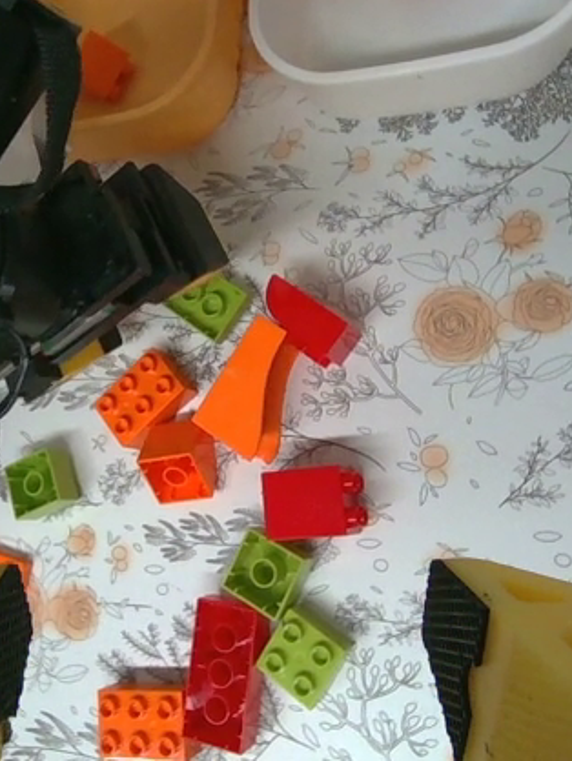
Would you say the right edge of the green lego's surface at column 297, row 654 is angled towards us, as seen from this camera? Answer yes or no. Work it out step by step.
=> Normal (right, down, forward): [-0.28, -0.16, -0.95]
Result: Yes
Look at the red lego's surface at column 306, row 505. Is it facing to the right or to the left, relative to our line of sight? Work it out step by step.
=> Normal (right, down, forward): [-0.30, -0.18, -0.94]
Result: Left
